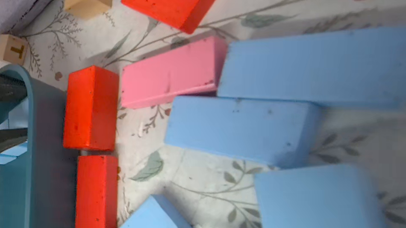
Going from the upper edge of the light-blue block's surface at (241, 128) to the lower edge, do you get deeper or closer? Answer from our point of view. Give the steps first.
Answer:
Normal (right, down, forward): [-0.40, -0.19, -0.90]
Result: Closer
